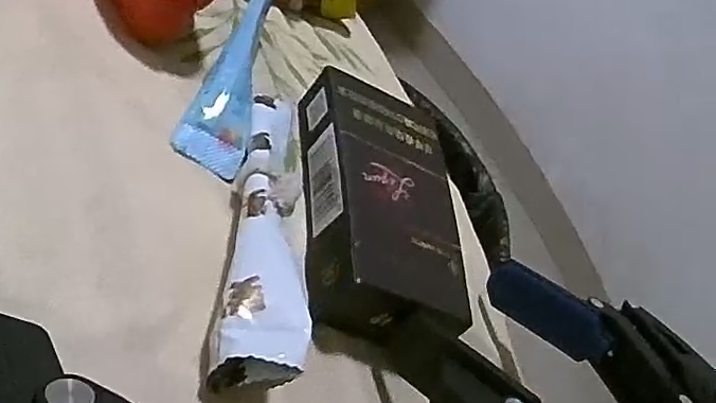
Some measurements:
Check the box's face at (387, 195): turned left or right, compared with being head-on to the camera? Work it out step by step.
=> Normal (right, down, forward): x=0.62, y=-0.56, z=-0.54
Result: right
